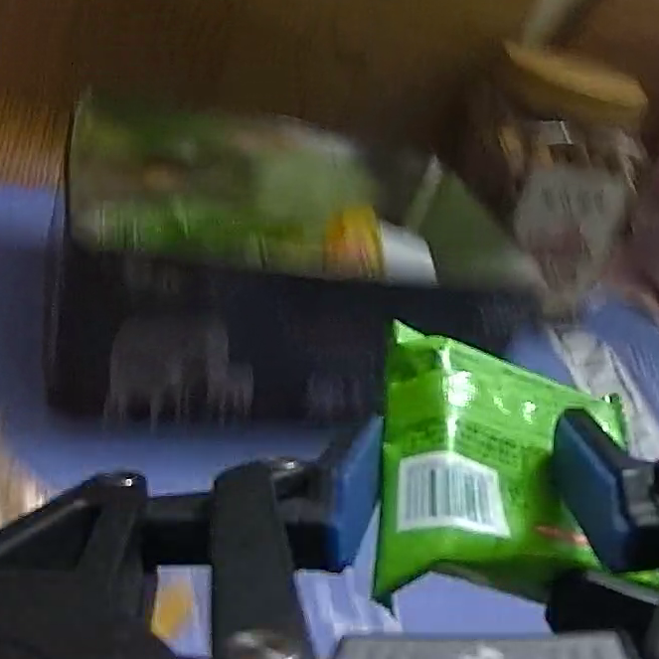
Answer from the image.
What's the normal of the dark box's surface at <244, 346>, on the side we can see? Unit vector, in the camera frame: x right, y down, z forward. (0.31, 0.60, -0.74)
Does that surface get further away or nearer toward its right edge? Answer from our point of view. further away
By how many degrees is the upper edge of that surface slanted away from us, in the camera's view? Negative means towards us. -39
